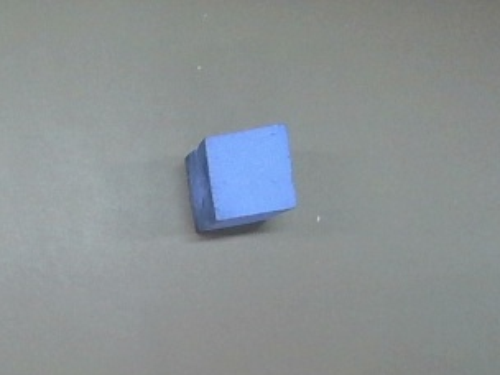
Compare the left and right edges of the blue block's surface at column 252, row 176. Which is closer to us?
the left edge
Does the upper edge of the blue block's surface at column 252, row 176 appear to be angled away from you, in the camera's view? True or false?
true
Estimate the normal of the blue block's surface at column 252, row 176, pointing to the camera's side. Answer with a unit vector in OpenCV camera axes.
[0.30, -0.15, -0.94]
